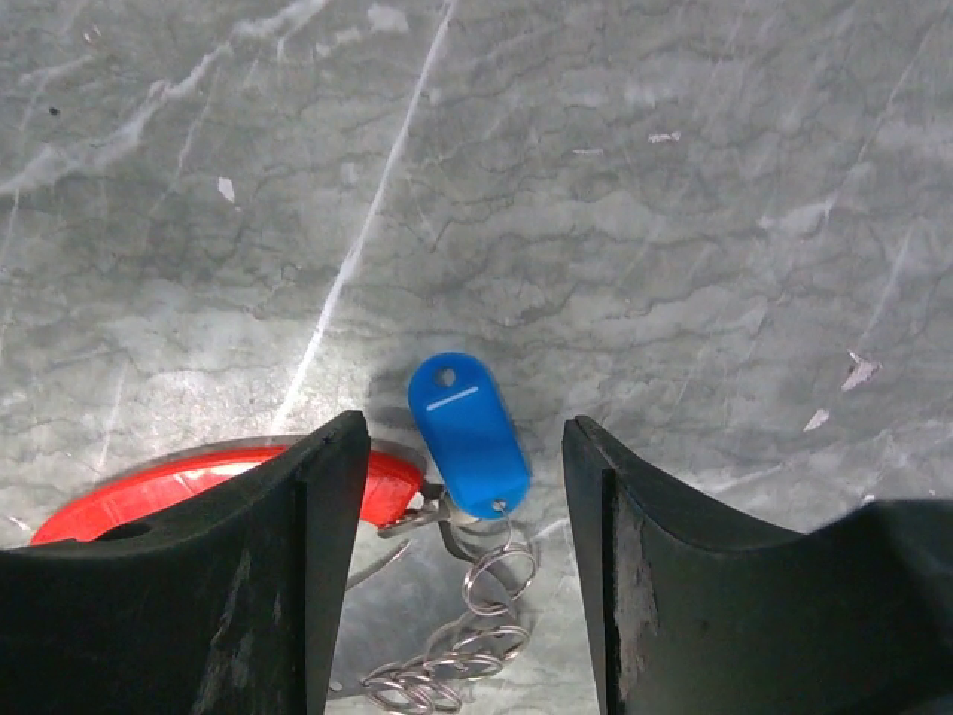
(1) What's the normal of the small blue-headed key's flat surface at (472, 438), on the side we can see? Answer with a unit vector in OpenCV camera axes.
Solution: (0.07, 0.21, -0.98)
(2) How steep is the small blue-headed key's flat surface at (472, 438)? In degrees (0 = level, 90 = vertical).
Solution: 9 degrees.
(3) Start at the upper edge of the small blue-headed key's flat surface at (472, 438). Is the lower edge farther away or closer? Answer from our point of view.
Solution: Farther away.
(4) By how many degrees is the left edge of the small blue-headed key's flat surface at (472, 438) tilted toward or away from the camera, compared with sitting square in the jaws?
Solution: 5 degrees toward.
